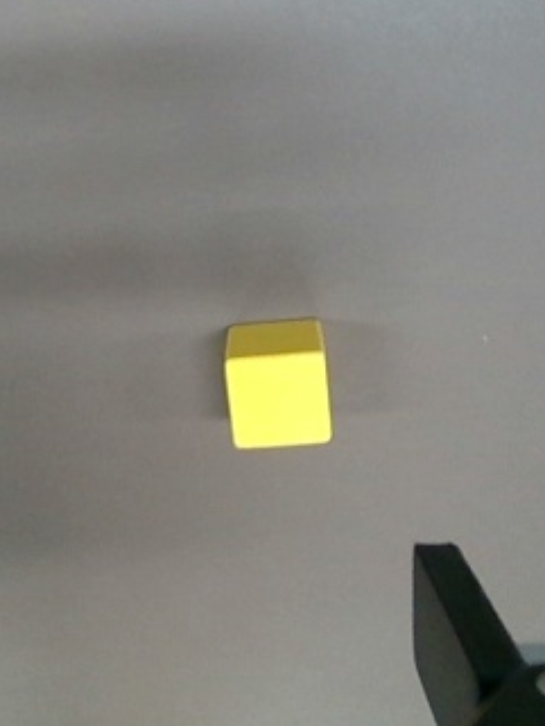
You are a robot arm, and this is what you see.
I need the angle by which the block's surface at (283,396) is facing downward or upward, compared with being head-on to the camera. downward by 21 degrees
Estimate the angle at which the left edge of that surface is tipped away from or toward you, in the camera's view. away from me by 3 degrees
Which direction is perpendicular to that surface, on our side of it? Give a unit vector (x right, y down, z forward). x=-0.06, y=0.32, z=-0.95
